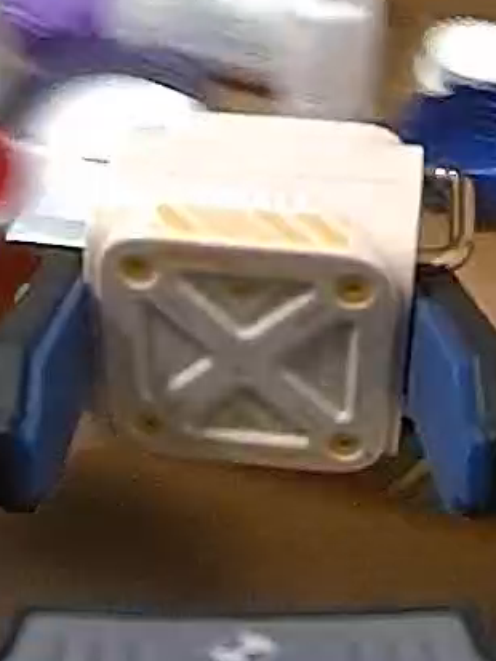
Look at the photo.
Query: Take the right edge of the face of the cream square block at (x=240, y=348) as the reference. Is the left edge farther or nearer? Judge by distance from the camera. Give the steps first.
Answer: Normal (right, down, forward): (-0.12, 0.61, -0.78)
Result: Farther.
